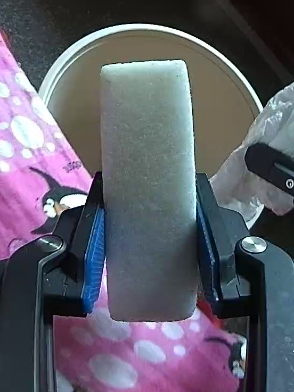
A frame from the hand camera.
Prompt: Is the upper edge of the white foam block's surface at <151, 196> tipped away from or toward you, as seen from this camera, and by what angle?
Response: 4° toward me.

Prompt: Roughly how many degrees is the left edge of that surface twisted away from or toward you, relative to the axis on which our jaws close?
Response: 1° away from me.

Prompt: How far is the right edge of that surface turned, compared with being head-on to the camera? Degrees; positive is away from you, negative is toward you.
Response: 0

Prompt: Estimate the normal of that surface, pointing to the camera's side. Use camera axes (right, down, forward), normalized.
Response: (-0.01, 0.06, -1.00)

